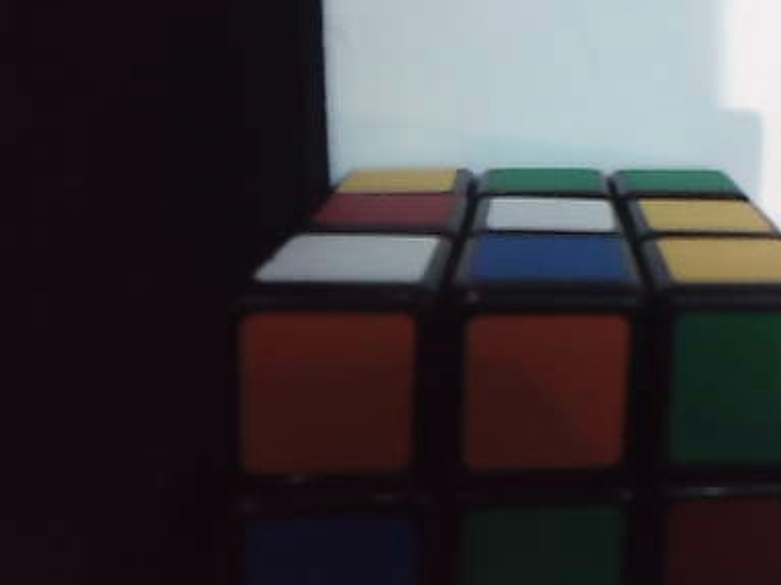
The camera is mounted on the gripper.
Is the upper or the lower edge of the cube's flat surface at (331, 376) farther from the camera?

the lower edge

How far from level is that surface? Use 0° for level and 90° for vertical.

3°

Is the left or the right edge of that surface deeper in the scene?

the left edge

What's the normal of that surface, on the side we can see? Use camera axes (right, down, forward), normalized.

x=-0.15, y=0.29, z=-0.95

